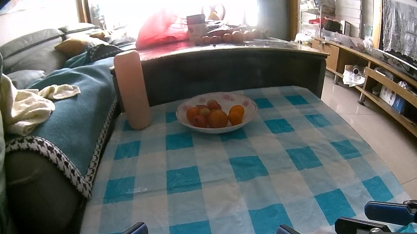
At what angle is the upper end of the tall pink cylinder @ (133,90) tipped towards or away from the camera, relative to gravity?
1° away

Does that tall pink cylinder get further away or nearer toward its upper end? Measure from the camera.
nearer

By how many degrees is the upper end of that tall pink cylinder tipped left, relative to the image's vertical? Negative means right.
12

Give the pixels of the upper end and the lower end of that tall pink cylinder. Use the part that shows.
(126,51) and (142,129)

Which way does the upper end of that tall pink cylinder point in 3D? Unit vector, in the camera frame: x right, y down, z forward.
(-0.03, -0.89, -0.46)

